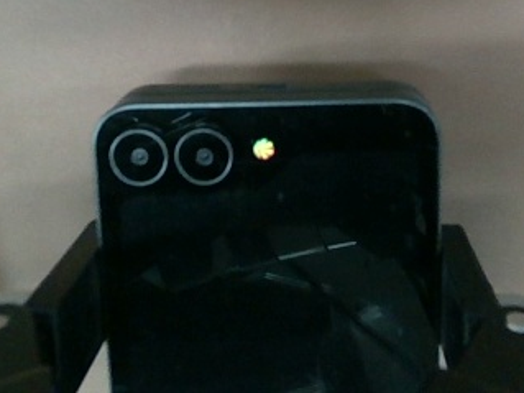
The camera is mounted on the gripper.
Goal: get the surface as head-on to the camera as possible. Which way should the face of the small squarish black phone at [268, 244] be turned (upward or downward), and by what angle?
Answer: turn it up by 26 degrees
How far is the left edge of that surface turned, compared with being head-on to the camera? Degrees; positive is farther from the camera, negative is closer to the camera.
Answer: 3
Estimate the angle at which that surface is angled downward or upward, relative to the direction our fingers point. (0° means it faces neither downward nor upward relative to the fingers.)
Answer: 0 degrees
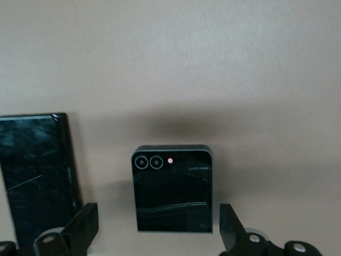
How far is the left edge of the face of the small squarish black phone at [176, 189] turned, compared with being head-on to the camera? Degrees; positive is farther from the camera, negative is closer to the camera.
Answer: 4
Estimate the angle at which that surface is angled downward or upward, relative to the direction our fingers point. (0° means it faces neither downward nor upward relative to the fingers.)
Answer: down by 8 degrees
